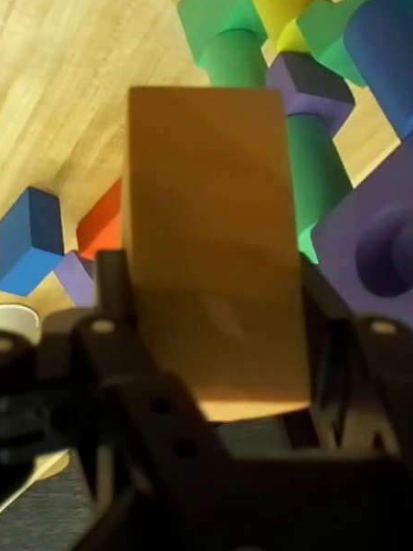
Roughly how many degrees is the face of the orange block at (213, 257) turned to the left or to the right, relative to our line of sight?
12 deg right.

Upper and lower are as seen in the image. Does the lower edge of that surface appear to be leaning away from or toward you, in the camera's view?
Toward.

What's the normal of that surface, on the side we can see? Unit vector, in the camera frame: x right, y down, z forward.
(0.19, -0.30, -0.94)

